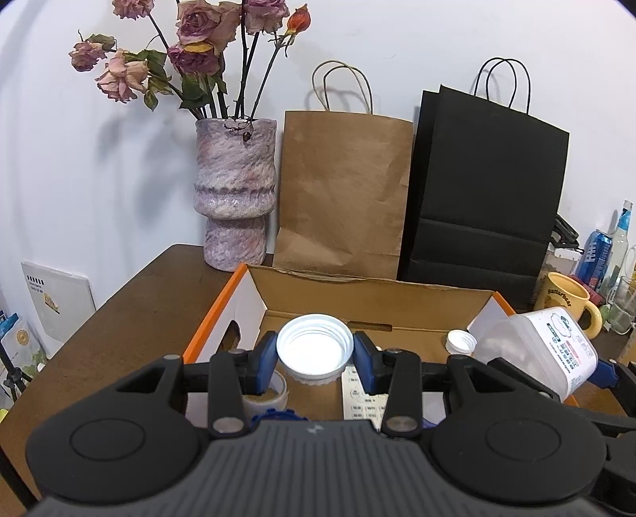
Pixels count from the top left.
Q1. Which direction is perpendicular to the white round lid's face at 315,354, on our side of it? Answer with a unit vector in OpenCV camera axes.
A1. (0.05, -0.66, -0.75)

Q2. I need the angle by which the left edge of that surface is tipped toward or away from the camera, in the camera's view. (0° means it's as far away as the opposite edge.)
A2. 3° toward the camera

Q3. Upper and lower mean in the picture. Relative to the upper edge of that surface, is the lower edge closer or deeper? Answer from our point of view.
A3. Closer

